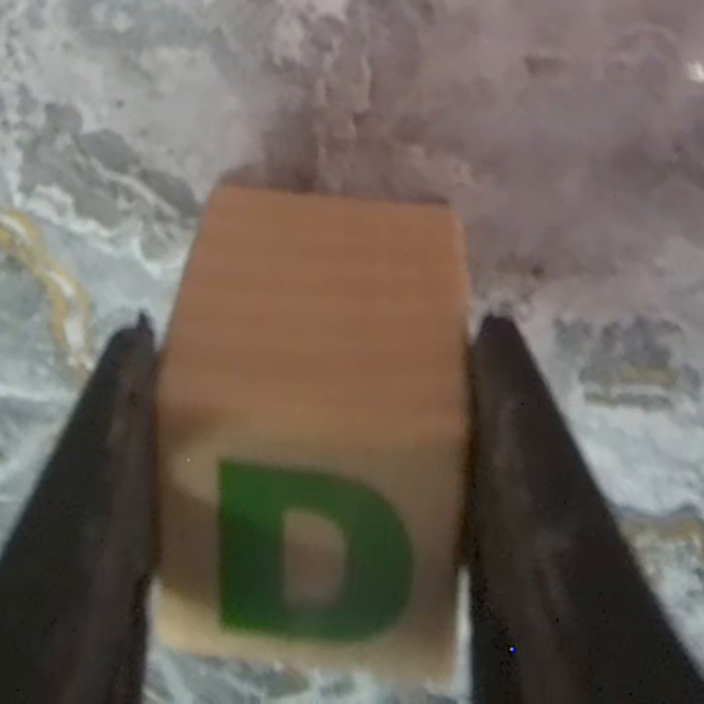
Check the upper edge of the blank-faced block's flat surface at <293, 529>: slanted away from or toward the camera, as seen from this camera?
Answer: Toward the camera.
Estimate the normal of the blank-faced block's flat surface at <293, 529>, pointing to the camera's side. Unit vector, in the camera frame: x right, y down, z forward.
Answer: [-0.02, 0.63, -0.78]
